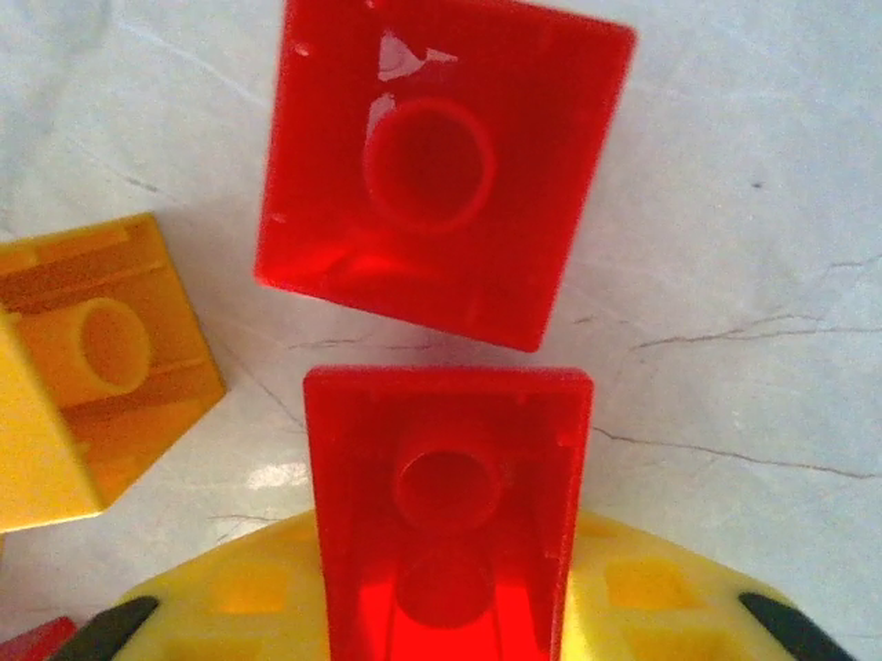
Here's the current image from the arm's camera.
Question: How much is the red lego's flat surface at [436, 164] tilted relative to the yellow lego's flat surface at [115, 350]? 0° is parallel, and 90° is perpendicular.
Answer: 90 deg.

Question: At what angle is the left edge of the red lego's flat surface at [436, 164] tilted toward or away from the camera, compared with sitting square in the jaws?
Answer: 6 deg away from the camera.

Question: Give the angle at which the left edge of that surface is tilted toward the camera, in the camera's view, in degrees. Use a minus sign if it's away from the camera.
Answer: -7

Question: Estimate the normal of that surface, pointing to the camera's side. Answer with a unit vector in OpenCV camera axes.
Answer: (-0.11, 0.35, -0.93)

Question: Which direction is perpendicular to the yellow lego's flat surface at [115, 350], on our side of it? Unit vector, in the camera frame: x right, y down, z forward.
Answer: (0.95, -0.22, -0.20)

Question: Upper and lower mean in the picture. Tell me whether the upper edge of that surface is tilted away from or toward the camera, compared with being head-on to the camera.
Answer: Away from the camera.

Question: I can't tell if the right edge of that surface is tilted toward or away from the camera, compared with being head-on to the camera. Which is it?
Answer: Away from the camera.

